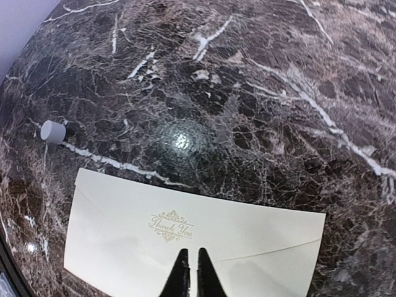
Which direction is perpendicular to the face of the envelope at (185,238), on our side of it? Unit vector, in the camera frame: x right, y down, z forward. (-0.26, -0.26, -0.93)
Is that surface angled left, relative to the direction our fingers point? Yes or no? Yes
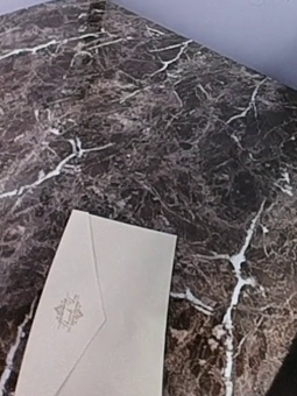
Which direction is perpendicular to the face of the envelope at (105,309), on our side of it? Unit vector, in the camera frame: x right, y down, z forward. (0.09, -0.70, -0.71)
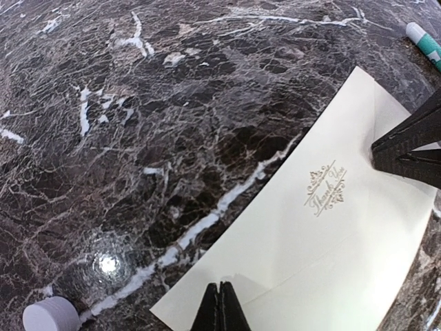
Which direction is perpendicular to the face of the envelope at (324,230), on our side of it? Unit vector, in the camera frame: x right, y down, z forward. (0.04, -0.35, -0.94)
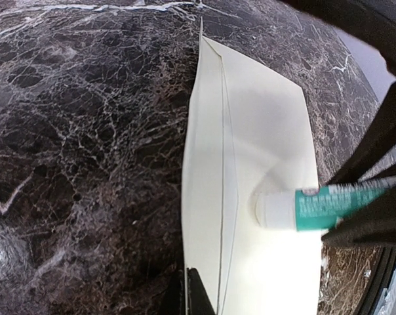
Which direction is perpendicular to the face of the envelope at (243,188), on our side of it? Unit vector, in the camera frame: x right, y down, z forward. (0.44, -0.31, -0.84)
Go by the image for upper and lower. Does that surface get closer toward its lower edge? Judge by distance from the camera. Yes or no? Yes
